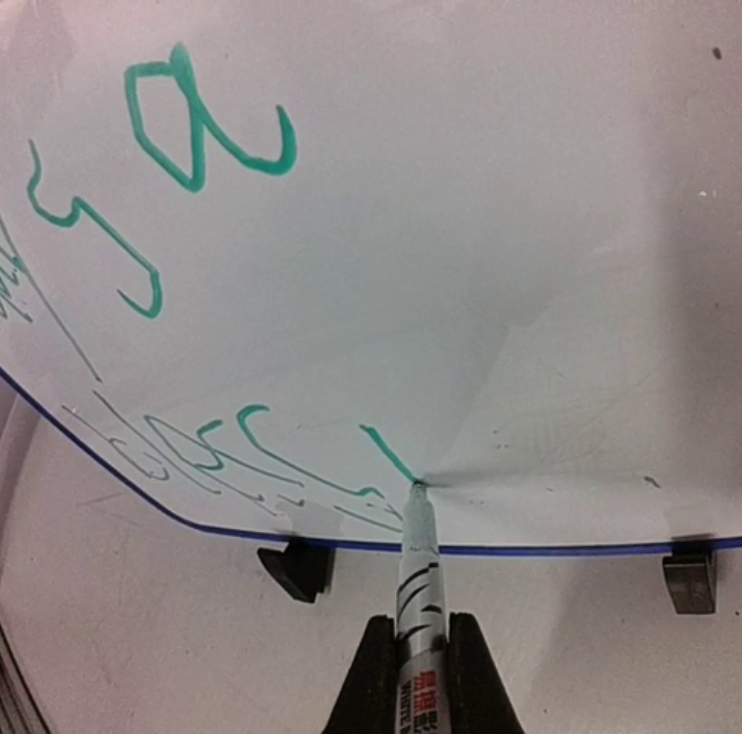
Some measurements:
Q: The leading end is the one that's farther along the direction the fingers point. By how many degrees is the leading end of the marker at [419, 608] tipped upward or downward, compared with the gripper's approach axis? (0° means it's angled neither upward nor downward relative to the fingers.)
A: 12° down
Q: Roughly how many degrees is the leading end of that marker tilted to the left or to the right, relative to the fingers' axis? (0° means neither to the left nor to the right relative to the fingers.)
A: 1° left
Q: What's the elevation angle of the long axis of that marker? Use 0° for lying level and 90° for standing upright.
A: 42°
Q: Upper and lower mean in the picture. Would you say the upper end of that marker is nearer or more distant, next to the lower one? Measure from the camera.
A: more distant
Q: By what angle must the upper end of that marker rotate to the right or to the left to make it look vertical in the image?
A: turn it 1° right
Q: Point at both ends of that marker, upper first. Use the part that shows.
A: [418, 482] and [422, 733]
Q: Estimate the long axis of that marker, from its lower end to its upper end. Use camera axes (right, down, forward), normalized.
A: x=0.08, y=-0.25, z=0.97
